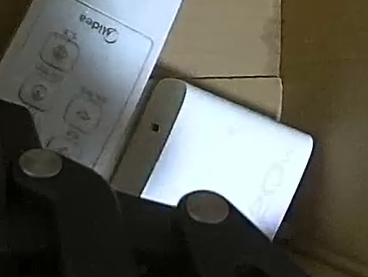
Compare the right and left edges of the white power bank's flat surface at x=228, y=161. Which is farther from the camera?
the right edge
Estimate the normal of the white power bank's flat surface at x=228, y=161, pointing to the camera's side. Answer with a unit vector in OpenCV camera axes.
(0.42, 0.14, -0.90)
